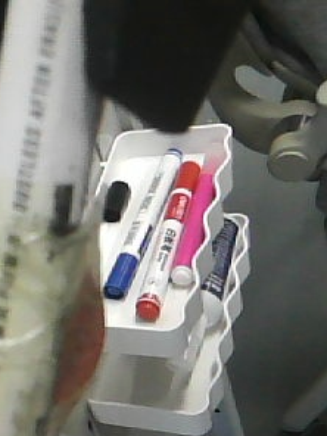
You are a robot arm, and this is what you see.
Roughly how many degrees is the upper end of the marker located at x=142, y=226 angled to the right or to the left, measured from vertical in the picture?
23 degrees to the right
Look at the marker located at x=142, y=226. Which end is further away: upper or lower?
the upper end
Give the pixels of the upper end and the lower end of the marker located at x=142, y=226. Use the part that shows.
x=175, y=148 and x=112, y=299
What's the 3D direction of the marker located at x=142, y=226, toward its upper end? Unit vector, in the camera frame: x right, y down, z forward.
[0.24, -0.65, 0.72]
